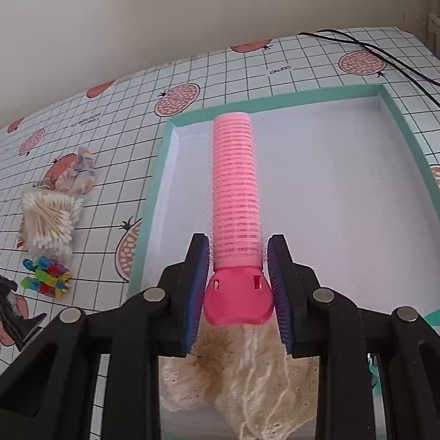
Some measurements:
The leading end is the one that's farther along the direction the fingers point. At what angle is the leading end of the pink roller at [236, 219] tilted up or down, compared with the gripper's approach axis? up by 44 degrees
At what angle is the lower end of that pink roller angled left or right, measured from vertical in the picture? right by 2 degrees
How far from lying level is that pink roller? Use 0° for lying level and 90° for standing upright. 9 degrees
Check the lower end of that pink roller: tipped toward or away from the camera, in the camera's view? toward
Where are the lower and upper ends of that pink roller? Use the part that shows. [239, 325] and [232, 113]
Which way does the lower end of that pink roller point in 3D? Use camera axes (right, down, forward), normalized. (0.00, 0.93, -0.36)
